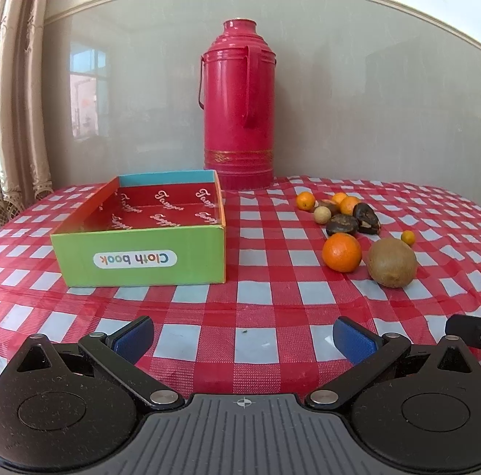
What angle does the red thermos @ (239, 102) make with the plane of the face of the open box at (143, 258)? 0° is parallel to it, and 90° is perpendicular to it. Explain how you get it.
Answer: Ends: upper (237, 18); lower (240, 189)
Axis, lower to upper (right, down, forward): x=-0.02, y=-0.89, z=-0.45
Other normal: x=0.11, y=0.48, z=-0.87
Result: 2°.
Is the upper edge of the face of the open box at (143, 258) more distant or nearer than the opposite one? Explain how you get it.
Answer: Normal (right, down, forward): x=0.11, y=0.48, z=-0.87
Result: Nearer.
